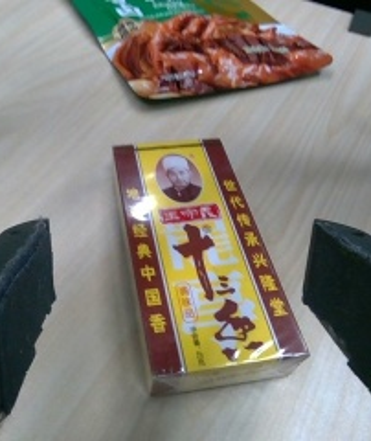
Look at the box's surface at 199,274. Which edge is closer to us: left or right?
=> Left
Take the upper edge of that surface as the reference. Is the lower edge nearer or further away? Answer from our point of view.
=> Nearer
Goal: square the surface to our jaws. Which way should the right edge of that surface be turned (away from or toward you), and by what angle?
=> Turn it 2° toward me
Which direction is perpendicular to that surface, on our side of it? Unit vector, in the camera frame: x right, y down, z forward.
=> (0.11, -0.60, -0.79)
